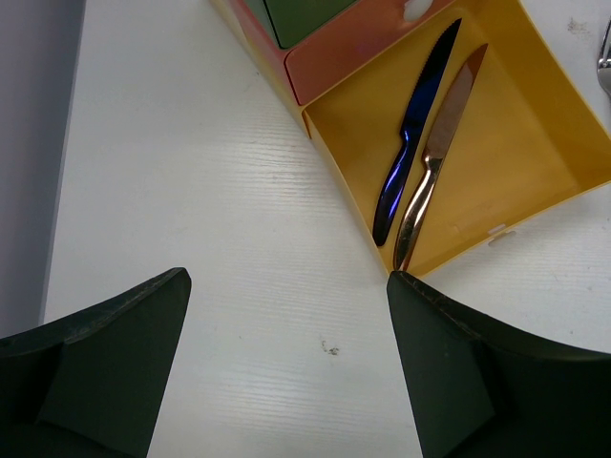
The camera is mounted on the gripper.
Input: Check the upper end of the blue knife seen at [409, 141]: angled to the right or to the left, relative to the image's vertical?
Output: Right
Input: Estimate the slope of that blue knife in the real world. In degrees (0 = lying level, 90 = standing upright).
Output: 1°
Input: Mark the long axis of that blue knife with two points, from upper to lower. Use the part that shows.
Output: [449, 20] and [374, 244]
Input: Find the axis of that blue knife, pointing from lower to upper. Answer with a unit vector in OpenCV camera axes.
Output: [0.33, -0.94, 0.05]
